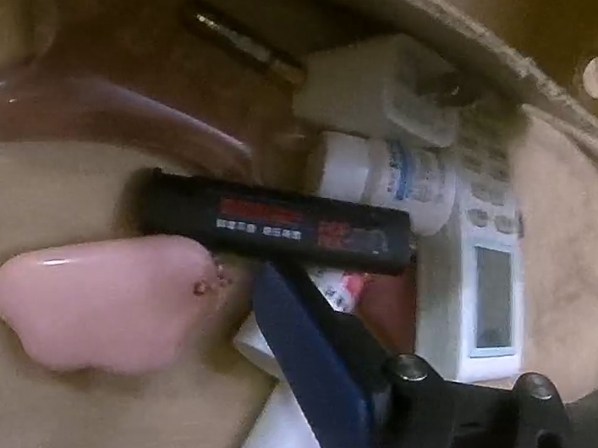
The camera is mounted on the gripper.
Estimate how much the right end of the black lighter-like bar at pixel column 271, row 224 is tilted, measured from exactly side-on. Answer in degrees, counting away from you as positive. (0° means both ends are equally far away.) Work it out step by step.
Ends: right column 414, row 249; left column 127, row 195
Axis, left to right (right, down, forward): (0.91, 0.18, 0.38)
Result: 21
